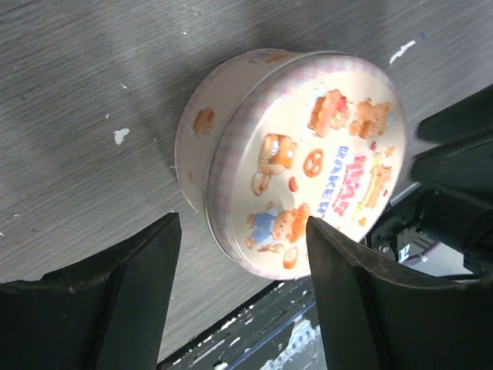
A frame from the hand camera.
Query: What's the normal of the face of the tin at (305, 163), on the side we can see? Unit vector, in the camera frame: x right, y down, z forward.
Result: [0.47, 0.39, -0.79]
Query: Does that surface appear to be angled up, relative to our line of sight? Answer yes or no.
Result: No.
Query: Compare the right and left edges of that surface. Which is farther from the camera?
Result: The right edge.
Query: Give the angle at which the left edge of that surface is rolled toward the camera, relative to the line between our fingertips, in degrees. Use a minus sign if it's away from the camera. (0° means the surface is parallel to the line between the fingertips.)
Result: 28
